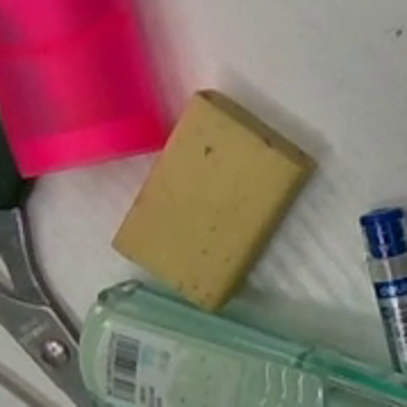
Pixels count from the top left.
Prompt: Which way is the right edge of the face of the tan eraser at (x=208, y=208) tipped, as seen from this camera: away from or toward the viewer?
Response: toward

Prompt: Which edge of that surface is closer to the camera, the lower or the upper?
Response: upper

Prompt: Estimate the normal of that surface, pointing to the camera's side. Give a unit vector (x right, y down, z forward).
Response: (-0.34, 0.14, -0.93)

